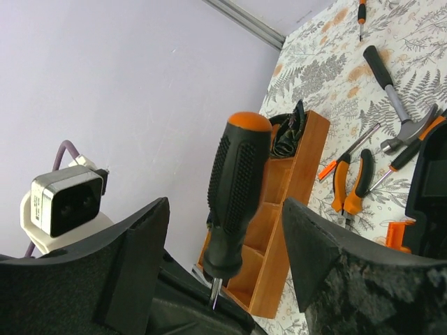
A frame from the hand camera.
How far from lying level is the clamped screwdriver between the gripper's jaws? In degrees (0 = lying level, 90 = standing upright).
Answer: 19 deg.
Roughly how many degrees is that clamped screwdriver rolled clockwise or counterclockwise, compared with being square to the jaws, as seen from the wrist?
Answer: 11 deg clockwise.
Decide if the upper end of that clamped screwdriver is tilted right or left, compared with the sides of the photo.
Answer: Right.
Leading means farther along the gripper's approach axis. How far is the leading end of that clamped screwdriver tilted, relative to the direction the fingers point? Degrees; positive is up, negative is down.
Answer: 62
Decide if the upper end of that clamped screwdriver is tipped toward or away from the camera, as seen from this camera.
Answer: Toward the camera.
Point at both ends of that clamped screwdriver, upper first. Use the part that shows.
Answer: column 252, row 112 and column 212, row 308
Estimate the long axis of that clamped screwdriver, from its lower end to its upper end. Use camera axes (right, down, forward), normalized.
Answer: x=0.16, y=-0.92, z=-0.37
